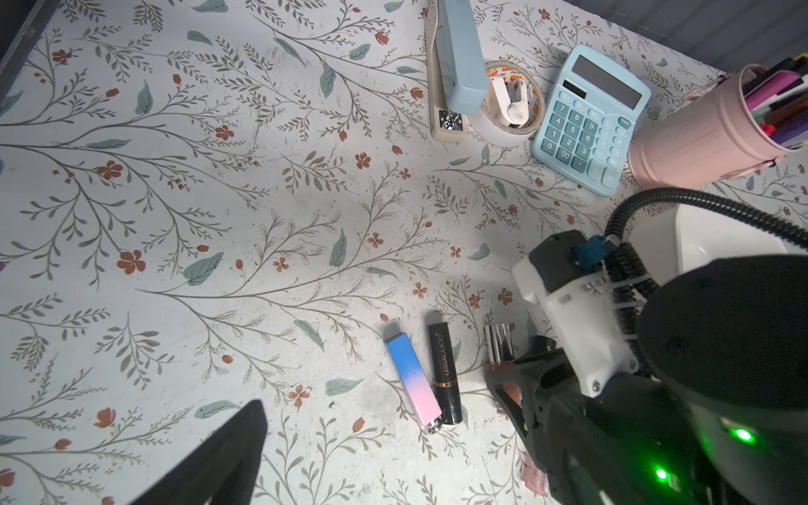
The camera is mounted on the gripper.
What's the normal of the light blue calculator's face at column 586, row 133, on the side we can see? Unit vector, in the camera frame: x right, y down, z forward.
x=0.18, y=-0.11, z=-0.98

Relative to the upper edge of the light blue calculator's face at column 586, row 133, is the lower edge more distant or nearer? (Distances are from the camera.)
Nearer.

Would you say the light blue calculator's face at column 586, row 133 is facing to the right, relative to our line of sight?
Yes.

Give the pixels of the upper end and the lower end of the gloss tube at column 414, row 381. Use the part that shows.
column 396, row 335 and column 435, row 432

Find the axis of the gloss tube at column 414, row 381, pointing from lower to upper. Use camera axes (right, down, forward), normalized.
x=-0.40, y=-0.91, z=0.11

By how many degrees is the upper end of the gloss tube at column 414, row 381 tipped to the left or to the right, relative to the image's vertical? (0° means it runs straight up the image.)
Left by 22 degrees.

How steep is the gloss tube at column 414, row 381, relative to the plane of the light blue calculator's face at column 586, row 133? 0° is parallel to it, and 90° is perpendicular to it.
5 degrees.

